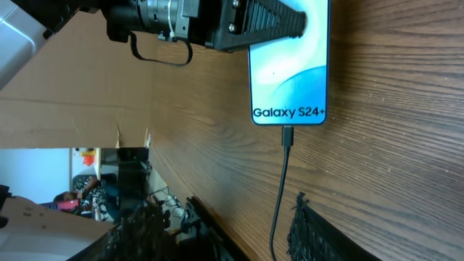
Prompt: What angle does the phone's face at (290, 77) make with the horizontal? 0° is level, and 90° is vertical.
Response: 36°

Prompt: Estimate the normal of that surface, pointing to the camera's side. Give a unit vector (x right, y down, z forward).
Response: x=-0.36, y=0.21, z=-0.91

